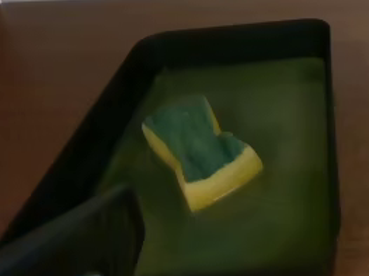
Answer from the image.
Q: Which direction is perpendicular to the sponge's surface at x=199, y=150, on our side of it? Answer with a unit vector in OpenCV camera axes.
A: (-0.30, -0.67, -0.68)
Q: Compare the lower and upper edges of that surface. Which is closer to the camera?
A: the lower edge
